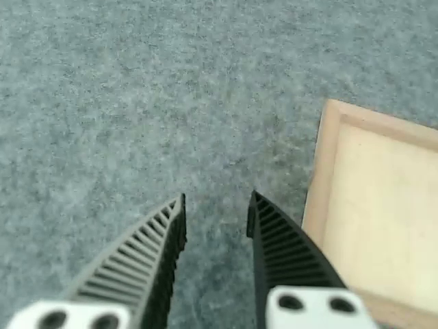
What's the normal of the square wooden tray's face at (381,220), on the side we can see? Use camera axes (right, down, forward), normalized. x=0.11, y=-0.44, z=-0.89
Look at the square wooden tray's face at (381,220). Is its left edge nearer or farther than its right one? nearer
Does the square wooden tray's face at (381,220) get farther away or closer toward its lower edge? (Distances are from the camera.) closer
